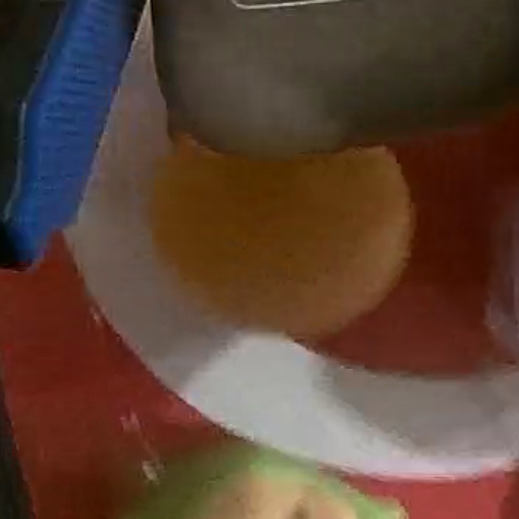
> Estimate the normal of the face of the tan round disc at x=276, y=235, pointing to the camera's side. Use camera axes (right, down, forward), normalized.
(0.07, 0.18, -0.98)
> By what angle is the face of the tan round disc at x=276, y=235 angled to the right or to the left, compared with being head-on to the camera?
5° to the right.
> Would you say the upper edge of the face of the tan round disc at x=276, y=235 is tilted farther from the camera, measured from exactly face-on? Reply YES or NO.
NO
